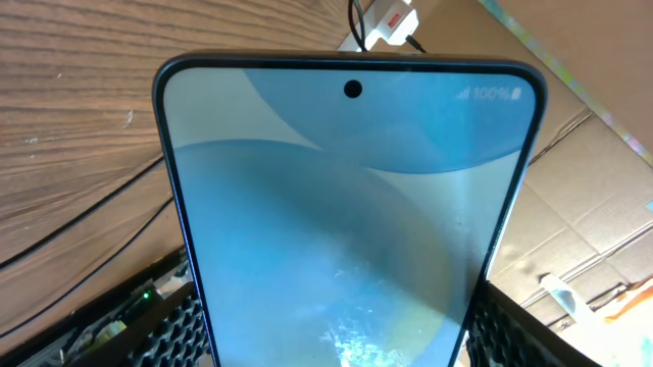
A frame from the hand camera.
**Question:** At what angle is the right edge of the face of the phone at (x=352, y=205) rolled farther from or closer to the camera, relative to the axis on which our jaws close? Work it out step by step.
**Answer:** Normal (right, down, forward): [0.00, 0.47, -0.88]
Line between the fingertips: [1.00, 0.01, 0.00]
Result: 0°

